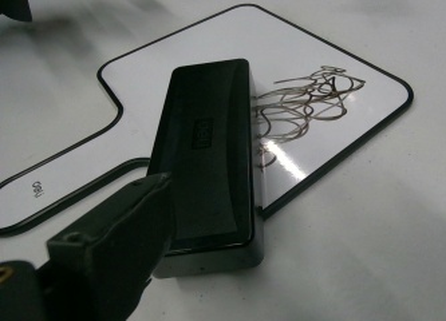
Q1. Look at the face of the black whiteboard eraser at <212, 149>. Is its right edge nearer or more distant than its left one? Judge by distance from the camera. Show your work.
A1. Normal (right, down, forward): x=-0.24, y=-0.61, z=-0.76
Result: nearer

